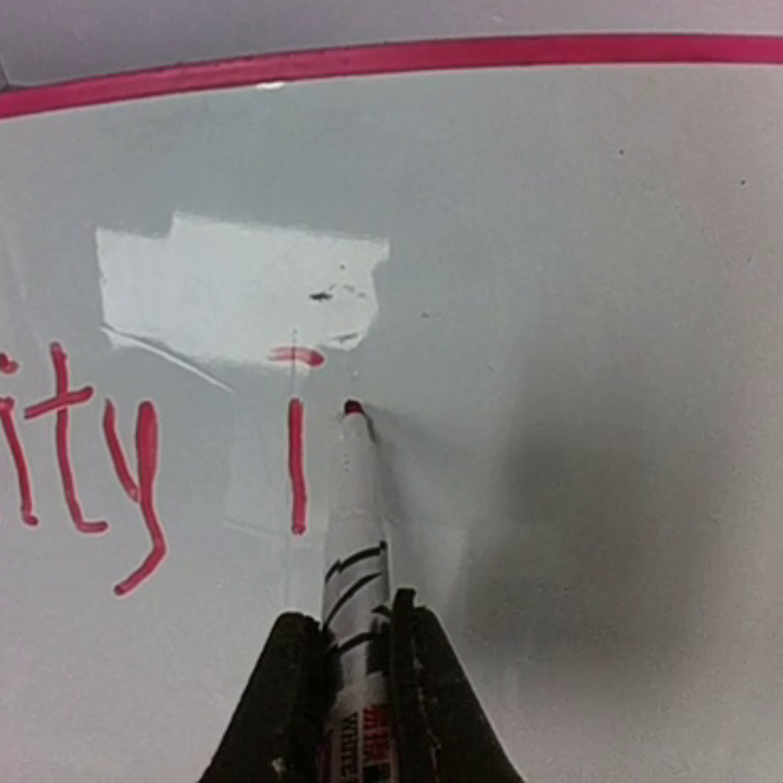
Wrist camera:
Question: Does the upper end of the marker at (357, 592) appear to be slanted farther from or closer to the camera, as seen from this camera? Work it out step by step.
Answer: Ends: upper (355, 402); lower (359, 782)
Axis, lower to upper (right, down, forward): x=-0.05, y=-0.40, z=0.91
Result: farther from the camera

